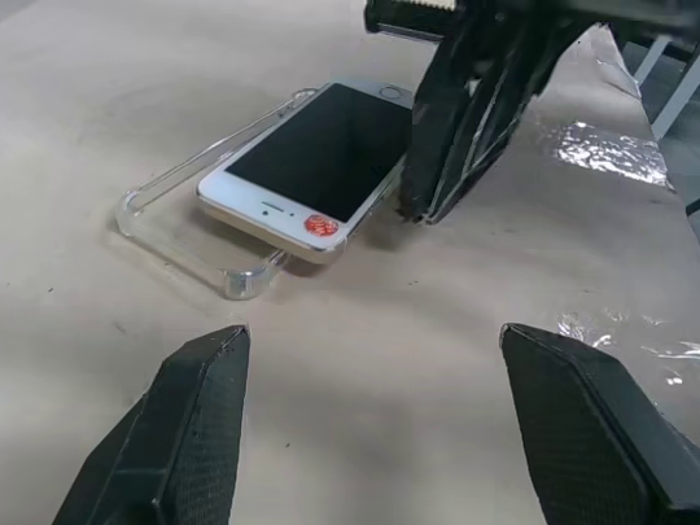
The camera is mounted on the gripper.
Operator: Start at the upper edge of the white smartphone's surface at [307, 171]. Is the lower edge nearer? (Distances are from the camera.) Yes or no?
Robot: Yes
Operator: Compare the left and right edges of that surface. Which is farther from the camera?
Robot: Right
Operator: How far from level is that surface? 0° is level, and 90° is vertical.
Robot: 1°
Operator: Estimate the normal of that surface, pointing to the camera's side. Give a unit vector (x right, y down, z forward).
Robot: (0.16, -0.72, -0.68)
